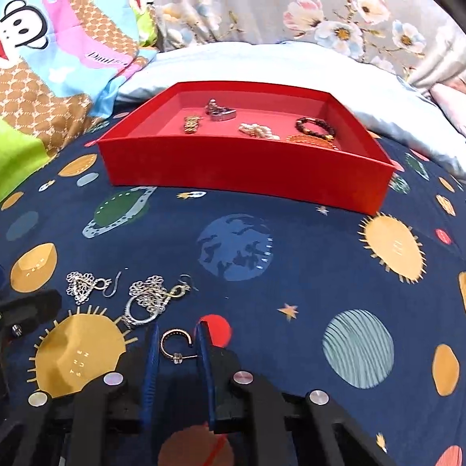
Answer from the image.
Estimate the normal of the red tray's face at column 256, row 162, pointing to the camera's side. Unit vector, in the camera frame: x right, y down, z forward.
(-0.15, 0.72, -0.68)
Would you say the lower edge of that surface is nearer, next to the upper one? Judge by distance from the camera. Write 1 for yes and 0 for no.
0
